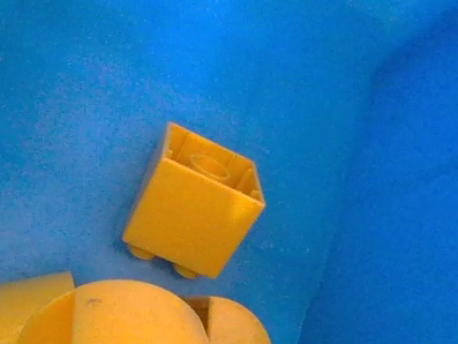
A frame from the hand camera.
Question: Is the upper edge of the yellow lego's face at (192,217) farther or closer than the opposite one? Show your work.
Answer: Normal (right, down, forward): x=0.05, y=0.36, z=-0.93
Result: Closer

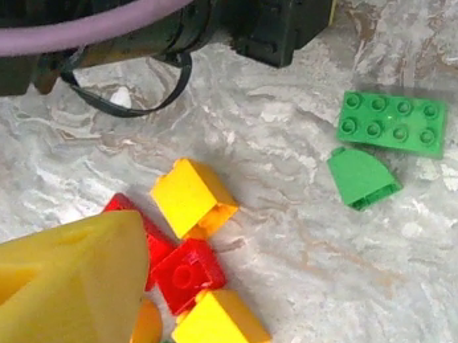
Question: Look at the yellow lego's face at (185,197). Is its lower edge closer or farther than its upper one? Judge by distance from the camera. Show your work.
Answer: Normal (right, down, forward): x=-0.43, y=-0.17, z=-0.88
Result: Closer

